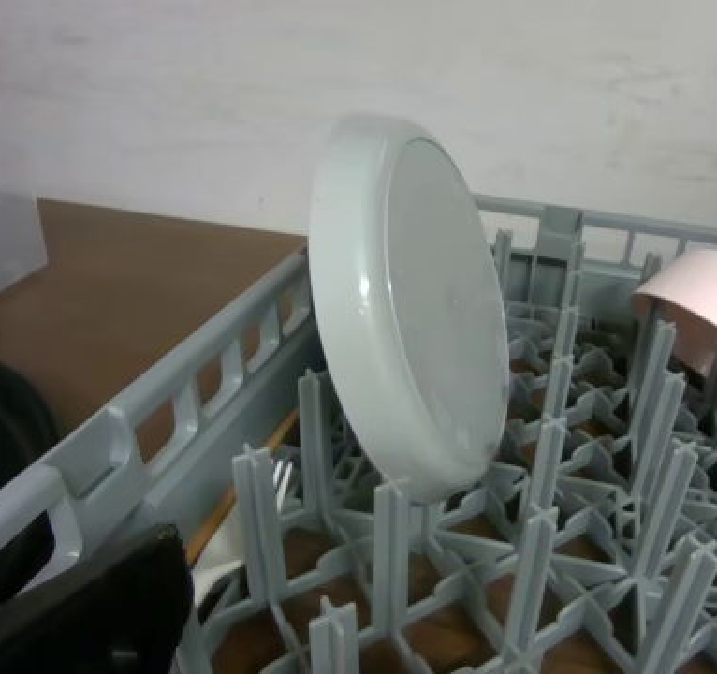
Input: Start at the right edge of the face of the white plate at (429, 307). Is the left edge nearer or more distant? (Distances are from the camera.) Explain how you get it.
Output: Normal (right, down, forward): [0.87, -0.12, -0.48]
Result: nearer
